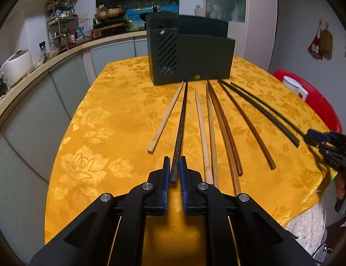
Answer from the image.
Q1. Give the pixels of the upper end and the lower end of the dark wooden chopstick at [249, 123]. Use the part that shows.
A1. [217, 81] and [274, 169]

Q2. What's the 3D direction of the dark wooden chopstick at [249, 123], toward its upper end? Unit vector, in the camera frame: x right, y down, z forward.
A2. x=-0.08, y=-0.72, z=0.69

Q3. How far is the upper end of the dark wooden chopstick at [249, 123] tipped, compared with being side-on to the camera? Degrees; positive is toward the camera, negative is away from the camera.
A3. -42

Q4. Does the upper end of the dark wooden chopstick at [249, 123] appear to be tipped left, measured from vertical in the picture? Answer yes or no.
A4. yes

